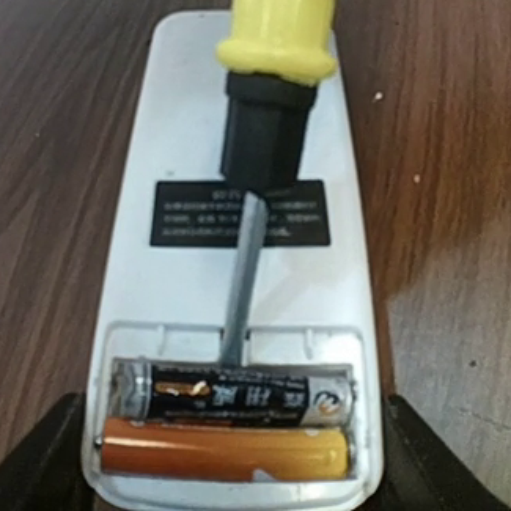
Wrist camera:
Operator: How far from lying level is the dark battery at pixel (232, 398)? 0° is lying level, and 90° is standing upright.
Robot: 26 degrees
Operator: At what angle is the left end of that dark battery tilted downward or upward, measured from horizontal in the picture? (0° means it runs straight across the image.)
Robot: upward by 3 degrees
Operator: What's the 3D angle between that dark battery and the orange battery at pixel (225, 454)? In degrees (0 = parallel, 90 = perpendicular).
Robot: 1 degree
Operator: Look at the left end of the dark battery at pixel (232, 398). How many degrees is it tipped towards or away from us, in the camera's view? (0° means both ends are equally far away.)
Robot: towards us by 4 degrees
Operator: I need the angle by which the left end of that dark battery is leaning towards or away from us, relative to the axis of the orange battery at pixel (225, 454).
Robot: away from us by 1 degree
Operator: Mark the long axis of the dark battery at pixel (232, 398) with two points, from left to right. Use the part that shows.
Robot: (112, 388) and (353, 400)
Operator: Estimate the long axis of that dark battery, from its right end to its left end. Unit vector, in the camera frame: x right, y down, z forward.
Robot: [-0.99, -0.06, -0.09]
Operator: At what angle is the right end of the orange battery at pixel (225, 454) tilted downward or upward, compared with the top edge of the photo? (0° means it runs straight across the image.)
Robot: downward by 2 degrees
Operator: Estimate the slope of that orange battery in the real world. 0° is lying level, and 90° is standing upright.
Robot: 27 degrees
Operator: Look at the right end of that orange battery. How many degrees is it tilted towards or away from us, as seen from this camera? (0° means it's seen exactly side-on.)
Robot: away from us by 4 degrees
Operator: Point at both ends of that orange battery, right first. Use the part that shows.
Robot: (348, 454) and (101, 444)
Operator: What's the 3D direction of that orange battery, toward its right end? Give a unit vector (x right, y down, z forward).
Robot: [0.99, 0.06, 0.10]
